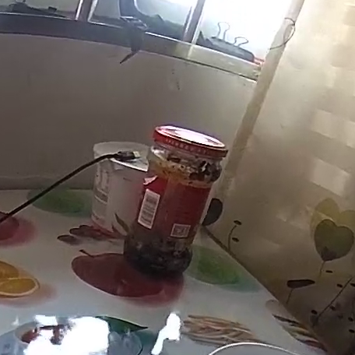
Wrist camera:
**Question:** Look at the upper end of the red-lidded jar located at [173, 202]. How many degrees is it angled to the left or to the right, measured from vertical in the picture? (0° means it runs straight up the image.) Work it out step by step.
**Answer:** Ends: upper [194, 131]; lower [152, 274]
Result: to the right by 16 degrees

